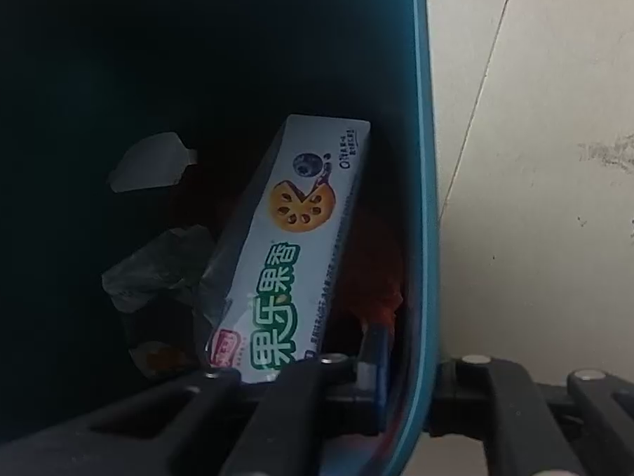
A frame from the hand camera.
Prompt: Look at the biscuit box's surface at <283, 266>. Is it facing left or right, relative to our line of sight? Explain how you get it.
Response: Normal (right, down, forward): (-0.22, -0.49, -0.84)
Result: left

